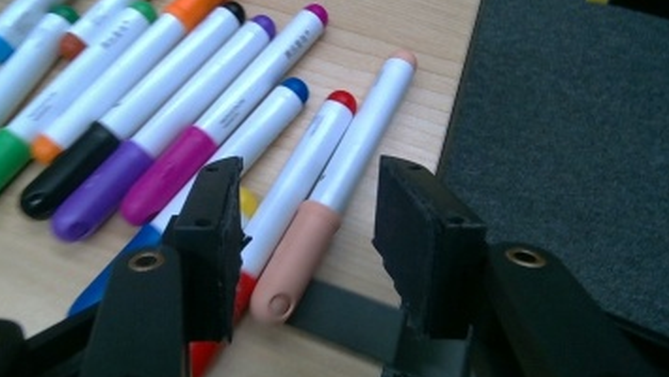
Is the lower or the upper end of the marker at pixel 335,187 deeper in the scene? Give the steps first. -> Ends: upper 409,52; lower 260,321
Axis, lower to upper (right, down, forward): [0.44, -0.80, 0.40]
Result: The upper end
